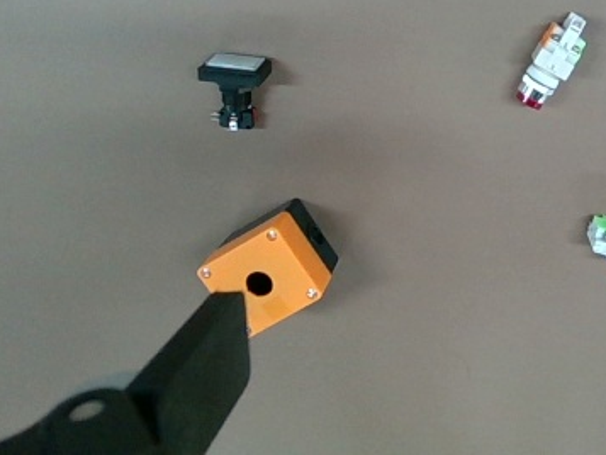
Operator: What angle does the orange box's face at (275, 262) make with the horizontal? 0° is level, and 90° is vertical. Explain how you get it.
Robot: Normal (right, down, forward): [-0.26, 0.38, -0.88]
Up: [-0.26, 0.42, -0.87]
Result: 2 degrees.
